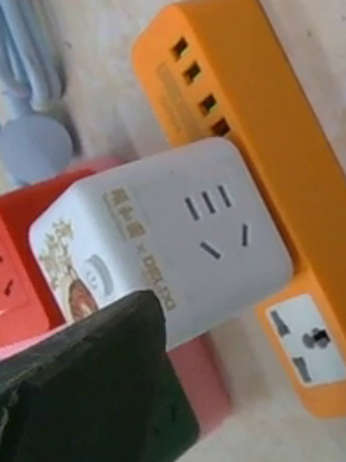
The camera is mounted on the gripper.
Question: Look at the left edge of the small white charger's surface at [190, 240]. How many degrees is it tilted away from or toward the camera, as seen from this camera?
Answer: Toward the camera by 26 degrees

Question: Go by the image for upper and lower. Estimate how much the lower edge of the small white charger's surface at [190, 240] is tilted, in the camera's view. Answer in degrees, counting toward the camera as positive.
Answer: 17

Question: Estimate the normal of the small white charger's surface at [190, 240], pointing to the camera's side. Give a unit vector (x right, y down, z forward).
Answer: (0.40, -0.28, -0.87)

